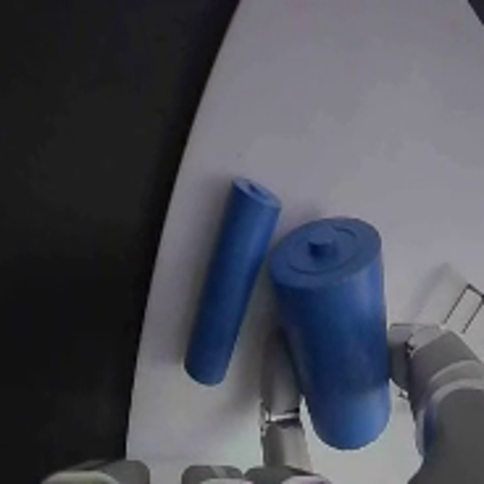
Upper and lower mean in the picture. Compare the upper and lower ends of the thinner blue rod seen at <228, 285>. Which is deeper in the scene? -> The lower end.
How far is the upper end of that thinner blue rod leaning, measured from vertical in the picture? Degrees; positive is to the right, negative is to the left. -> 18
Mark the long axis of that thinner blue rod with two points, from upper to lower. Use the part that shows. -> <262, 188> and <199, 382>
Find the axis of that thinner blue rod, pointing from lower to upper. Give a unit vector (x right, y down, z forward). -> (0.37, -0.88, -0.31)
